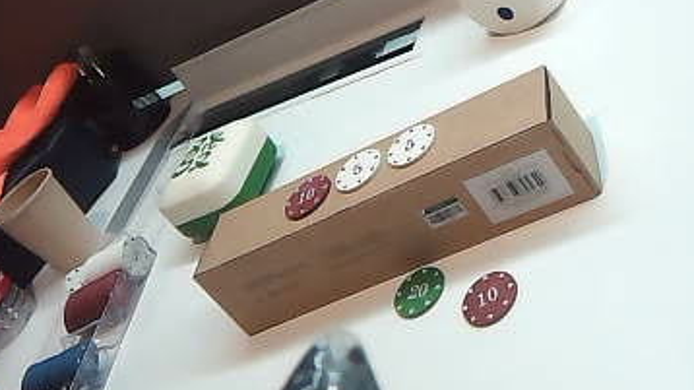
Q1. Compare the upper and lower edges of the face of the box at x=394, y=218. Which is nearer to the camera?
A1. The upper edge

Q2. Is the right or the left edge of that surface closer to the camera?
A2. The right edge

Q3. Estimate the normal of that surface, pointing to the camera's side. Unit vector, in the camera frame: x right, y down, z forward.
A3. x=-0.18, y=0.64, z=-0.75

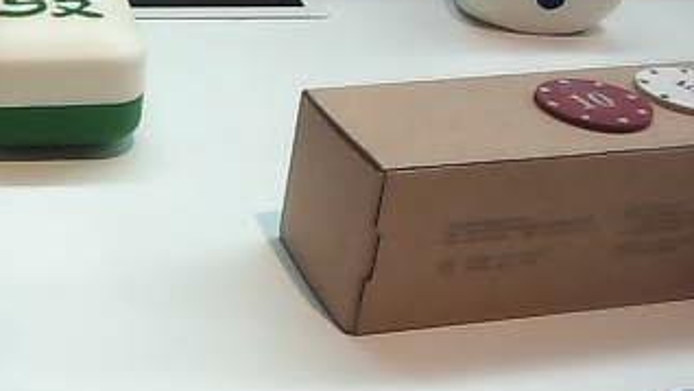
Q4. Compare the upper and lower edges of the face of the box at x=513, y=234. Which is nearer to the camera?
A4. The upper edge

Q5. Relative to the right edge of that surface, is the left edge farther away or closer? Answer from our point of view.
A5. Closer

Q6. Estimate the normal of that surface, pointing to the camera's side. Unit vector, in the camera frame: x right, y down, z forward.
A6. x=0.43, y=0.48, z=-0.77

